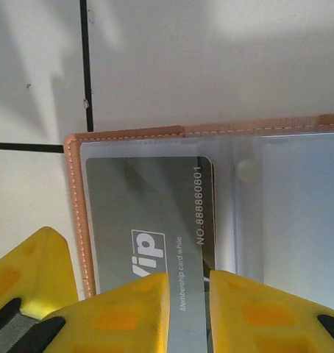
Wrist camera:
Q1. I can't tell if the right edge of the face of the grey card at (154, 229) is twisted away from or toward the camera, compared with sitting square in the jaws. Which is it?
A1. Toward.

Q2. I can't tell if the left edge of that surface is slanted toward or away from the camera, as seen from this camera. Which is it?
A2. Away.

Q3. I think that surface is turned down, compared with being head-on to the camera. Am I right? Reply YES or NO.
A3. YES

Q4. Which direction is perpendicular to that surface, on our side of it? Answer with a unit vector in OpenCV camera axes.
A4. x=-0.50, y=0.18, z=-0.85

